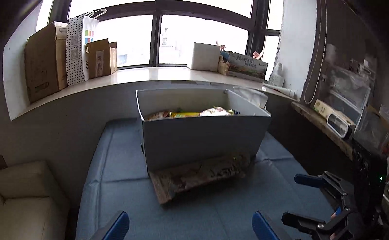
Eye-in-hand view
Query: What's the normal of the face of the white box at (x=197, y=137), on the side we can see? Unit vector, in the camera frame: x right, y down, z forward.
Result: x=0.38, y=0.39, z=-0.84
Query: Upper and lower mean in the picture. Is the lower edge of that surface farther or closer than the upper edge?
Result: farther
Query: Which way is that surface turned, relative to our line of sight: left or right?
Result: right
